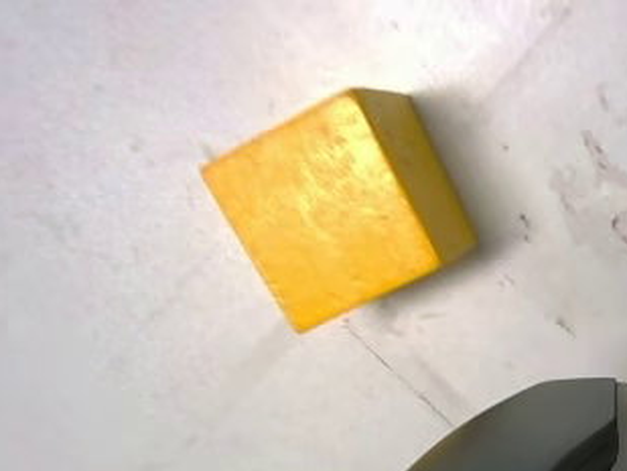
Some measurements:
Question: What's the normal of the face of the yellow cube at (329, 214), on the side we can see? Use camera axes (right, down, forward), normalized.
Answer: (-0.41, 0.15, -0.90)

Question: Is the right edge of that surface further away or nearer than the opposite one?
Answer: Nearer.

